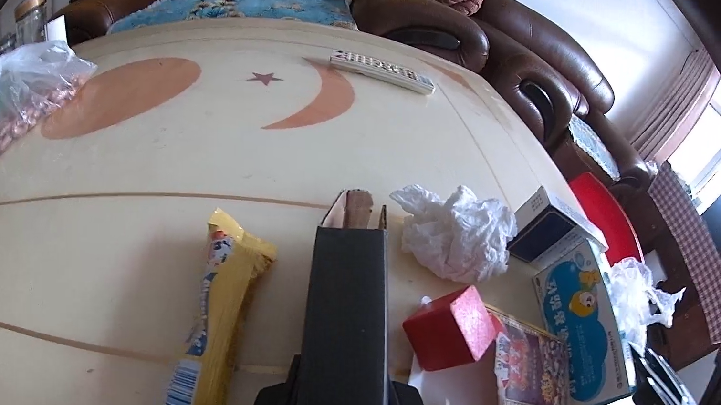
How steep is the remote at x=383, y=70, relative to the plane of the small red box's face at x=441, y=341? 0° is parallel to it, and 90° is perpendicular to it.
46 deg
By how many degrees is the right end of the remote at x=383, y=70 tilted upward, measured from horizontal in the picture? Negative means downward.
-17
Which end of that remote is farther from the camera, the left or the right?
Right
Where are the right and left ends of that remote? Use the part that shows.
x=434, y=89 and x=330, y=57
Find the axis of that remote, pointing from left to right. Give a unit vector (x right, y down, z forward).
x=0.95, y=0.23, z=0.20
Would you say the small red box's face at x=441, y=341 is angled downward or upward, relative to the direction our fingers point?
Down
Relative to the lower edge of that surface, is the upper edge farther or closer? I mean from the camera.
Closer
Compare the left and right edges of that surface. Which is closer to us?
Right
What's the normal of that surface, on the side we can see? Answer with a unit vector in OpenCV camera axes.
x=-0.63, y=0.14, z=-0.76
